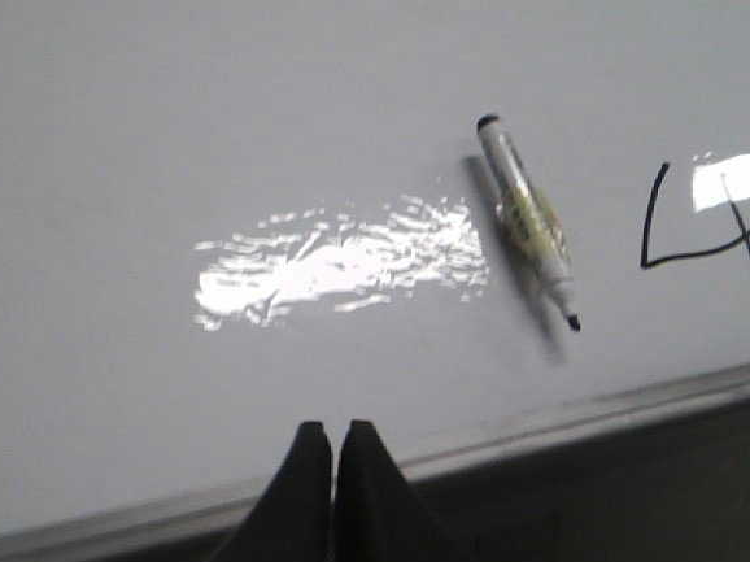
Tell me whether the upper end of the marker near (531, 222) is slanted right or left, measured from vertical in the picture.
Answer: left
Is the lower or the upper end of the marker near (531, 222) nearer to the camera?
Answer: lower
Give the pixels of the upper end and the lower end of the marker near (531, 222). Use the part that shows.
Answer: (483, 116) and (581, 329)
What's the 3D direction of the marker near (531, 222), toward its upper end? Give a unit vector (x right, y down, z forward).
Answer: [-0.29, -0.88, 0.38]
